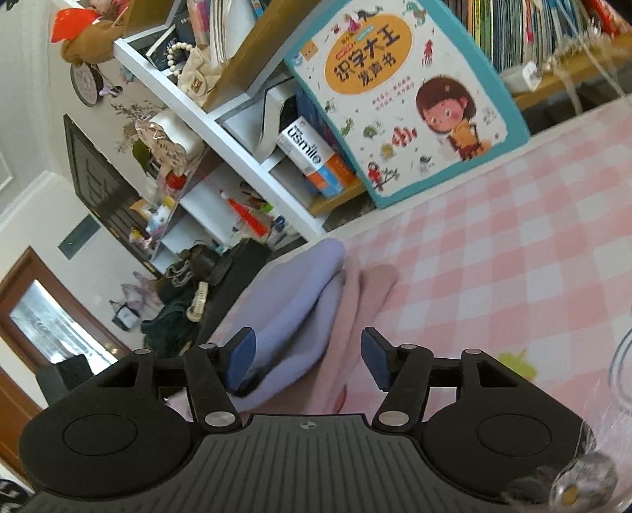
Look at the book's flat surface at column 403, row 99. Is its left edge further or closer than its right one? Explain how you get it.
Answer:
Normal (right, down, forward): [-0.62, 0.46, -0.64]
Result: Further.
